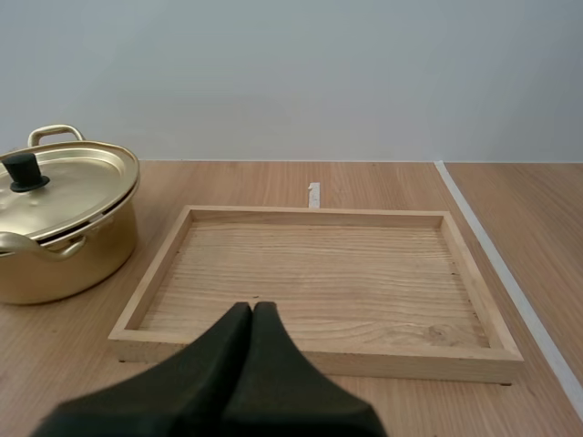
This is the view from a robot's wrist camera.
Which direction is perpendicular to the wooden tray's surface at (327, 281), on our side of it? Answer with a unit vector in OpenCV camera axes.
(-0.03, -0.81, -0.59)

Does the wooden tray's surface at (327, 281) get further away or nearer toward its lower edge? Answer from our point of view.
Nearer

